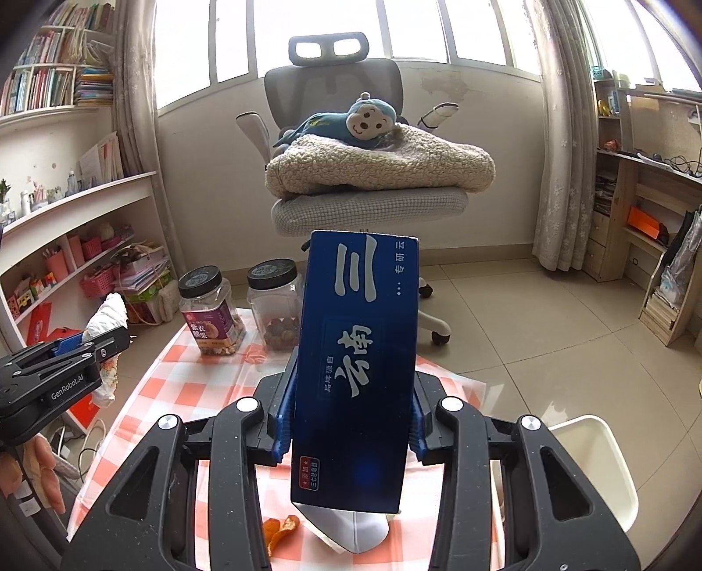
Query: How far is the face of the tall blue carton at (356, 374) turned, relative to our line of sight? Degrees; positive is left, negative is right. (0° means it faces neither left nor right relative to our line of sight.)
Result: 1
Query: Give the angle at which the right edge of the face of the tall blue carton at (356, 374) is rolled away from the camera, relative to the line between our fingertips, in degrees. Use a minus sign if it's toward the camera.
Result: -2
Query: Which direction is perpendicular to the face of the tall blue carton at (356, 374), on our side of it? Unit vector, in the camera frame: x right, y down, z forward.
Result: [-0.03, -0.18, -0.98]
